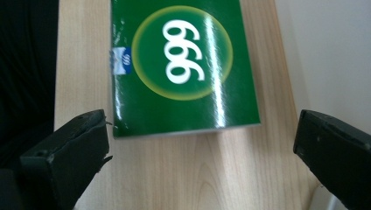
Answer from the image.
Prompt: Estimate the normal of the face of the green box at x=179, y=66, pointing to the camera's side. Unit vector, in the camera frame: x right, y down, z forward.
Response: [0.04, -0.16, -0.99]

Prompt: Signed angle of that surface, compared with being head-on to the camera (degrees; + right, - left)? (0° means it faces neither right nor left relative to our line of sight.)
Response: 1

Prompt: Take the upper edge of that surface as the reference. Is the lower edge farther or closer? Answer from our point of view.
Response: Closer

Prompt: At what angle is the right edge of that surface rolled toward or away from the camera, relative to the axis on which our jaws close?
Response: Away from the camera by 2 degrees

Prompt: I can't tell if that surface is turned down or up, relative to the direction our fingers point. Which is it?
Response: Up

